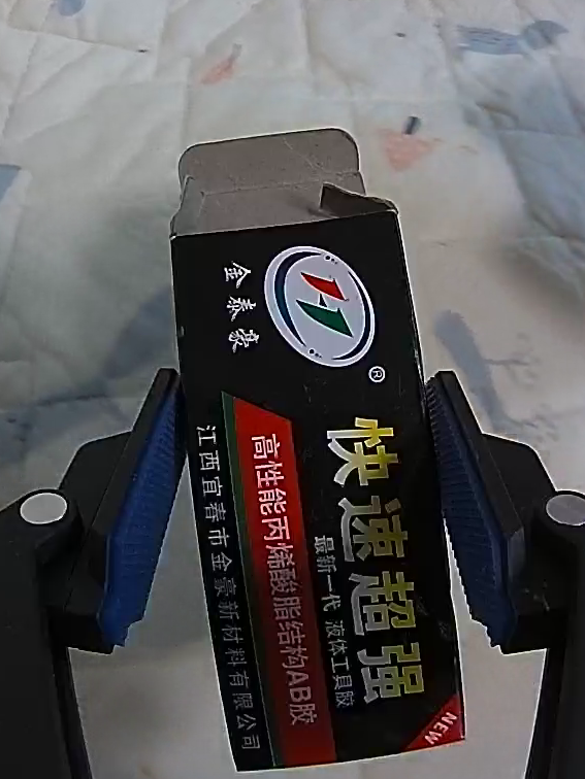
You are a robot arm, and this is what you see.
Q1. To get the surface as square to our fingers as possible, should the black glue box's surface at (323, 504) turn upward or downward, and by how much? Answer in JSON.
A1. {"turn": "down", "degrees": 36}

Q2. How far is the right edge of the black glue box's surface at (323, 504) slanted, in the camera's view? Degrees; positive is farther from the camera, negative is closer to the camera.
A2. 4

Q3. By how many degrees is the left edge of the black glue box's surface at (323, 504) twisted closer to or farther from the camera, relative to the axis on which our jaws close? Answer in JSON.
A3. {"direction": "closer", "degrees": 2}

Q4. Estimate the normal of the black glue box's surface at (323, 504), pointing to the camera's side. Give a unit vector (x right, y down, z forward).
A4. (0.03, -0.10, -0.99)

